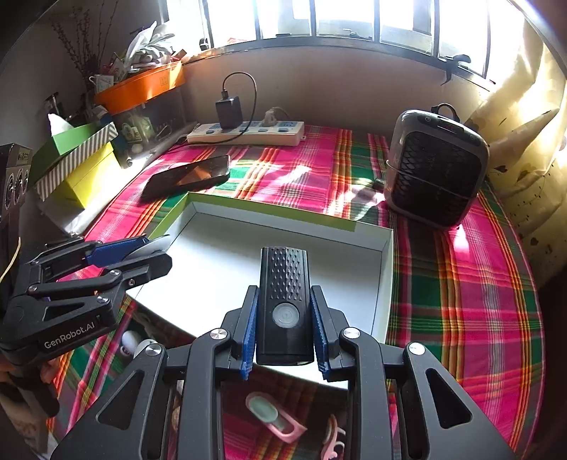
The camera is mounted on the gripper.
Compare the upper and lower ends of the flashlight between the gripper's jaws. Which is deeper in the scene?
upper
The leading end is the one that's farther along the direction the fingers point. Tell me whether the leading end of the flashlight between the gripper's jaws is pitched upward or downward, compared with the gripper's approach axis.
up
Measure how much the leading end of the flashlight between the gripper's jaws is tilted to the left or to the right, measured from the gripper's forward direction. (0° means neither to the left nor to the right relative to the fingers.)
right by 1°
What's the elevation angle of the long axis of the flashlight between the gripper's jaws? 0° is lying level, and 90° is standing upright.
1°
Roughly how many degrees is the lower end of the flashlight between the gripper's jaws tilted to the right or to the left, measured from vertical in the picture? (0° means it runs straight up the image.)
0°
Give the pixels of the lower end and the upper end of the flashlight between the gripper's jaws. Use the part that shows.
(x=285, y=366) and (x=285, y=246)
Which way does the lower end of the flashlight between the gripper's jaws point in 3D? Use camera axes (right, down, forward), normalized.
[0.00, 0.75, -0.66]
